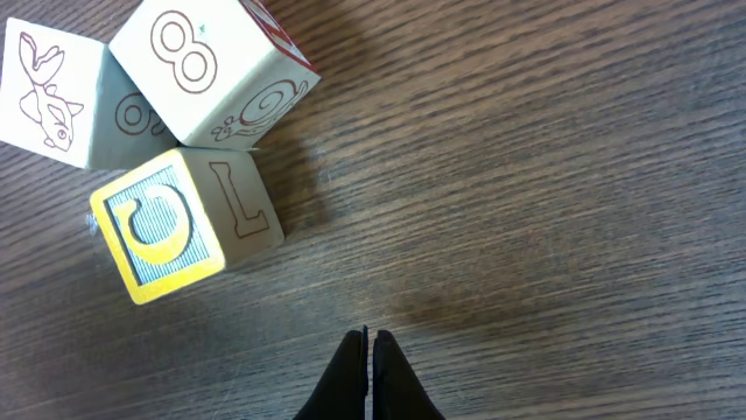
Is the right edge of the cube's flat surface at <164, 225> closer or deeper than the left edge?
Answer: Closer.
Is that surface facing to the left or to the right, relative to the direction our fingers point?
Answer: Left.
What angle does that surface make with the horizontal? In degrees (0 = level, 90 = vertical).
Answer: 1°.
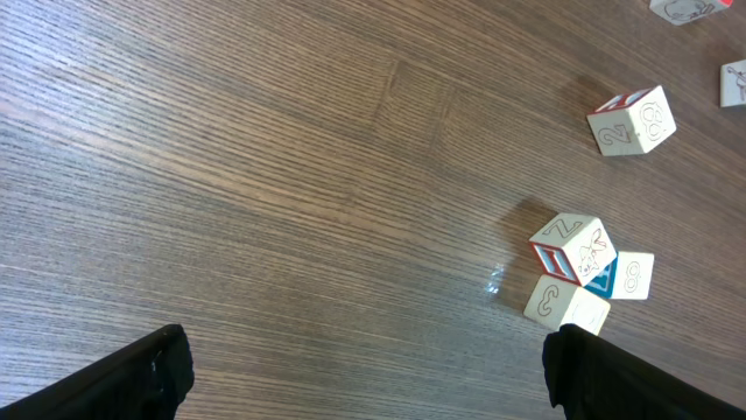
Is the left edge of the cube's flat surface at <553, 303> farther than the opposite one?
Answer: Yep.
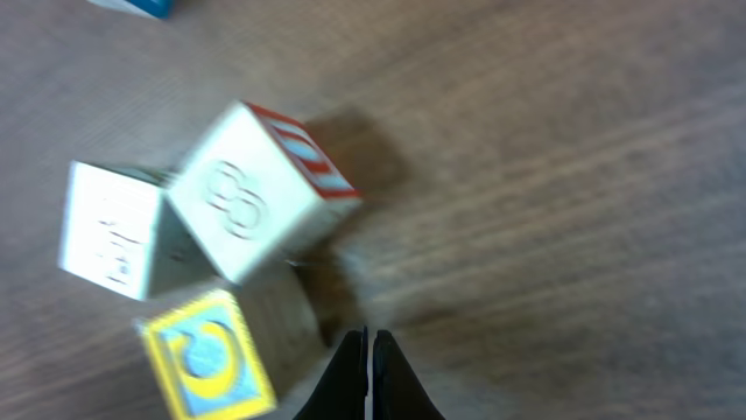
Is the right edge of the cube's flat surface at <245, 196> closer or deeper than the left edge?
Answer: Closer.
